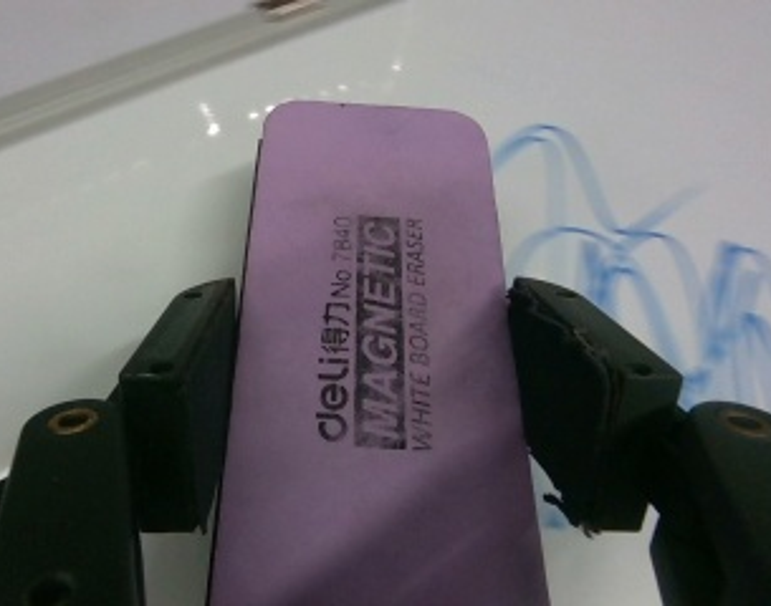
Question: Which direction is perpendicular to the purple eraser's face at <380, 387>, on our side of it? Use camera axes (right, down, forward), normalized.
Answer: [0.17, -0.42, -0.89]

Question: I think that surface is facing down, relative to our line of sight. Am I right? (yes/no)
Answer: no

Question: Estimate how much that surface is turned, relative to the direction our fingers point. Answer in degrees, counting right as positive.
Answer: 5

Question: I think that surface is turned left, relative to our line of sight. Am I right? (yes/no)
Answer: no

